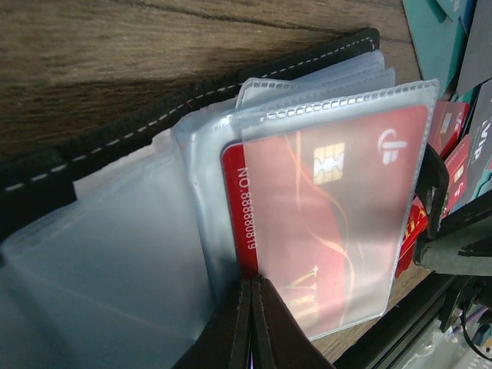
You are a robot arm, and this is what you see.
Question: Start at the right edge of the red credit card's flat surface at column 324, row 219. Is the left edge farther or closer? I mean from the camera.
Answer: Closer

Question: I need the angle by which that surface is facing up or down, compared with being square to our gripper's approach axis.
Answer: Down by 7 degrees

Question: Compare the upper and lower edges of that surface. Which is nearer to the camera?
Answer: Upper

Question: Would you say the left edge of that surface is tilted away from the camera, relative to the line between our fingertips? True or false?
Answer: False

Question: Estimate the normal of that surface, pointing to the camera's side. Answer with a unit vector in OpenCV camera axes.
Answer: (0.25, 0.49, -0.83)

